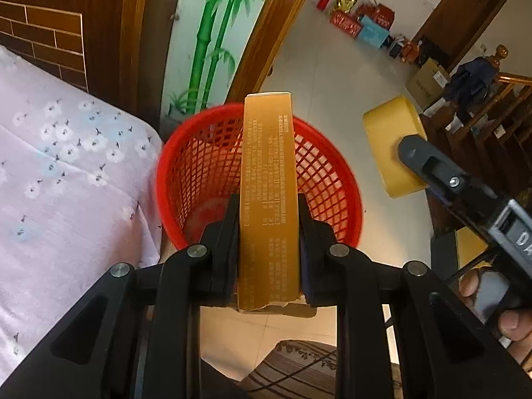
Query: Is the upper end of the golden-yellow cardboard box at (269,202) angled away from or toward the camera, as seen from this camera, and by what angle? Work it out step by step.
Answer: Ends: upper (271,92); lower (266,310)
Axis, lower to upper (right, down, forward): [0.03, -0.94, 0.33]
Result: 22 deg away
